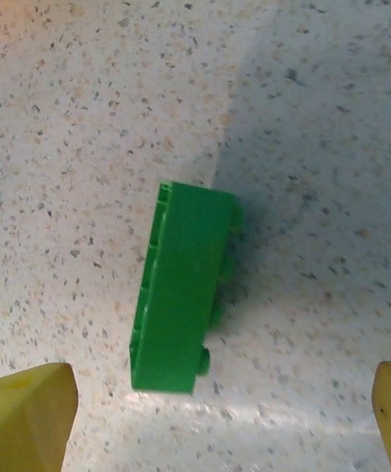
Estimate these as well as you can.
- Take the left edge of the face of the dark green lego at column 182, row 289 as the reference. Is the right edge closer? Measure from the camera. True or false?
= False
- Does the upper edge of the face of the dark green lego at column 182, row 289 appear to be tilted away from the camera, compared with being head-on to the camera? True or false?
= False
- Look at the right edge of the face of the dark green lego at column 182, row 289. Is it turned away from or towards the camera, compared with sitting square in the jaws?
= Away
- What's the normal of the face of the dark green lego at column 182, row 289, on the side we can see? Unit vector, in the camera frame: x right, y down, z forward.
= x=0.20, y=0.17, z=-0.96
